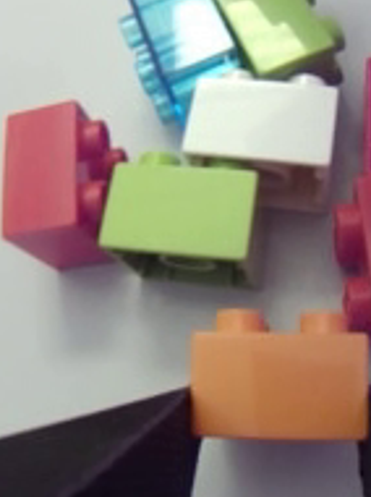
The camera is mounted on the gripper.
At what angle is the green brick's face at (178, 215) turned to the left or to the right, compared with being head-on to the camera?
13° to the left
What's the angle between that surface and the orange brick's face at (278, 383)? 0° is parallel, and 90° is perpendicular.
5°
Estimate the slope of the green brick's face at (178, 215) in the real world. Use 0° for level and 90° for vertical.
1°
